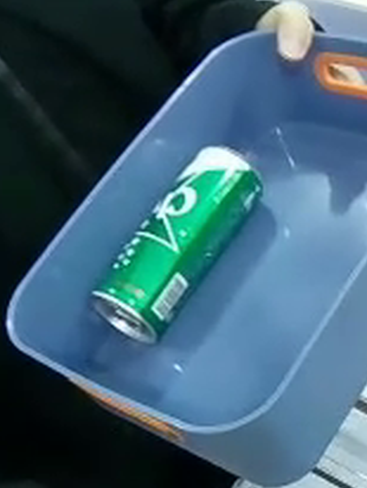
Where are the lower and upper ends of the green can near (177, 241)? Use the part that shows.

(113, 326) and (244, 158)

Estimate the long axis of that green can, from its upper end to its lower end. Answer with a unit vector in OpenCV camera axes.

(-0.57, 0.75, -0.34)

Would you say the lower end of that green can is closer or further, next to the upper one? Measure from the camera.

Closer

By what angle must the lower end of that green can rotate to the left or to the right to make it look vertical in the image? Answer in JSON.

{"turn": "right", "degrees": 38}

